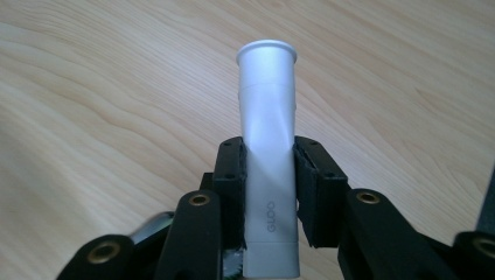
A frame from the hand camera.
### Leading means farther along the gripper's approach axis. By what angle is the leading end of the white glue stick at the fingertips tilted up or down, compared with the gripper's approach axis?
63° up.

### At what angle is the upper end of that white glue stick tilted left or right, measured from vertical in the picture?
2° left.

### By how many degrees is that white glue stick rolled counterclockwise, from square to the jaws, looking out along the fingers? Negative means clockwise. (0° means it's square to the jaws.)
2

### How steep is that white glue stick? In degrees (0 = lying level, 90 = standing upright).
11°.

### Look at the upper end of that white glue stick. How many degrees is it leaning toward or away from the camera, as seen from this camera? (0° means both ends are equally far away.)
7° away from the camera.

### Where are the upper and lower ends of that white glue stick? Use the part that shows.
(264, 40) and (272, 277)

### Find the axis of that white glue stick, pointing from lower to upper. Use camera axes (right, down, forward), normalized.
x=-0.02, y=-0.99, z=0.16

